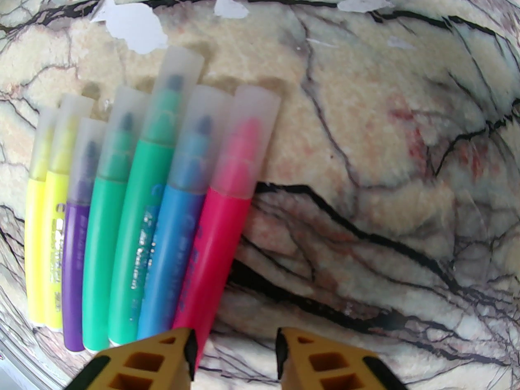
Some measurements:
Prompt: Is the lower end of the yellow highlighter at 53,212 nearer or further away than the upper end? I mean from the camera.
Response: further away

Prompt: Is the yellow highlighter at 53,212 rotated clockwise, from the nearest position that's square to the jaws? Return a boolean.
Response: true

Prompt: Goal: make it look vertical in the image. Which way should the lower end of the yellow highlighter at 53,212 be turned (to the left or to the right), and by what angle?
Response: turn it 4° to the right

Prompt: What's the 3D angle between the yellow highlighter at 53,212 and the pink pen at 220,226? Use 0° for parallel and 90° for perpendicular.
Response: 3°

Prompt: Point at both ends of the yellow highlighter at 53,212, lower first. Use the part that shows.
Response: 56,330 and 74,94

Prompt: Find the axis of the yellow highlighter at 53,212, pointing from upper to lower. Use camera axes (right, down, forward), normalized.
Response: (-0.27, 0.96, 0.12)

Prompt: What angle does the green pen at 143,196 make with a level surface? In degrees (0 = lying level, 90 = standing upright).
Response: 5°

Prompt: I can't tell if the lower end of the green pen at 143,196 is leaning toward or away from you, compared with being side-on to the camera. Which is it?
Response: away from me

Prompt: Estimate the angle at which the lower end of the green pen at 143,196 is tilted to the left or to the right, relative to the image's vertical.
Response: 12° to the left

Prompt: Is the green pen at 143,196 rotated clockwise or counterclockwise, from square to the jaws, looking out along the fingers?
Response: clockwise

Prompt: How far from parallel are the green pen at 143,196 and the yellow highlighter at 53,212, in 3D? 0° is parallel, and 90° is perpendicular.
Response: 3°

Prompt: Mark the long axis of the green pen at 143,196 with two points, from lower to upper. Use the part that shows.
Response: 122,345 and 185,48

